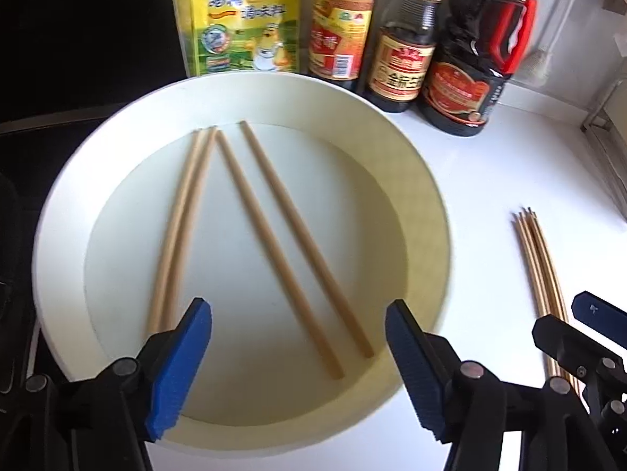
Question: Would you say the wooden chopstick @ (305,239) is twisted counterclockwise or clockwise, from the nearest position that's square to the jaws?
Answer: Counterclockwise.

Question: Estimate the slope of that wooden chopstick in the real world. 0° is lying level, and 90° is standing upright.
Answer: 1°.

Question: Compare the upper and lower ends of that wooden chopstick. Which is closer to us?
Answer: Lower.

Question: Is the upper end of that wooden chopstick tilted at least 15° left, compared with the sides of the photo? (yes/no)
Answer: Yes.

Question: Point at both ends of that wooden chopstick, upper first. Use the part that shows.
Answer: (241,120) and (370,358)

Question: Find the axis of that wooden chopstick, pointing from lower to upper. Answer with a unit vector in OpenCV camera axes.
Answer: [-0.45, -0.81, 0.38]

